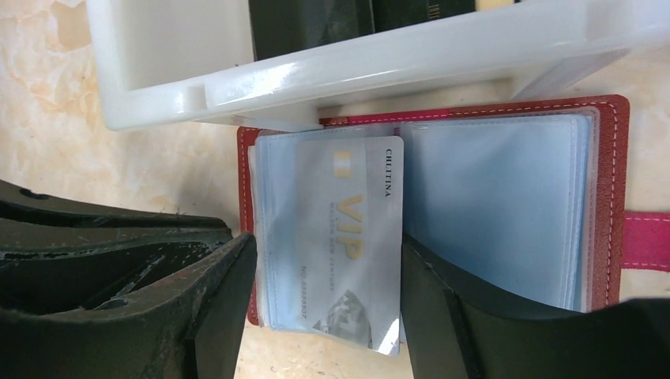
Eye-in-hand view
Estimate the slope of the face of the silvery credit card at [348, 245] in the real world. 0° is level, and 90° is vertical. 13°
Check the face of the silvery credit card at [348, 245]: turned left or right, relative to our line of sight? left
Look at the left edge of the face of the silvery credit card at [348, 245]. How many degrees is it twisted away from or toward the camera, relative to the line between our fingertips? away by 32°
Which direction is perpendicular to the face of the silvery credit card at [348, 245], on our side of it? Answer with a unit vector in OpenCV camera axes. (-0.53, 0.05, -0.85)
